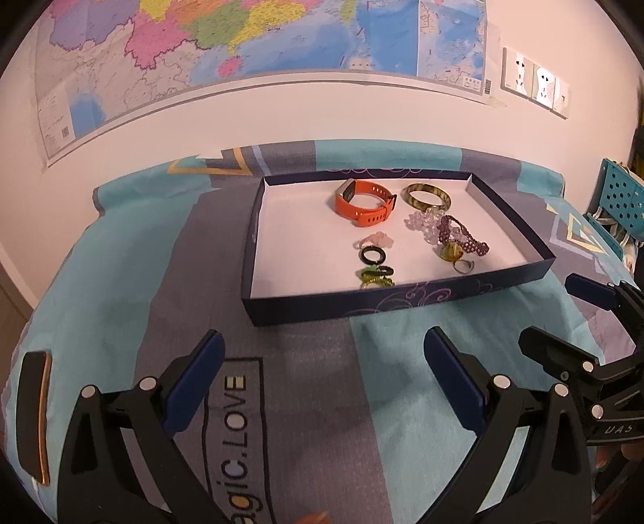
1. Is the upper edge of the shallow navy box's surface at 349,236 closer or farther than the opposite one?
farther
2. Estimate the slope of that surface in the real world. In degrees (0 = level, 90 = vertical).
1°
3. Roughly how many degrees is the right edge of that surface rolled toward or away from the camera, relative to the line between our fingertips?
1° toward the camera
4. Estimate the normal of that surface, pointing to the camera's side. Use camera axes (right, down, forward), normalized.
(-0.01, -0.70, -0.71)
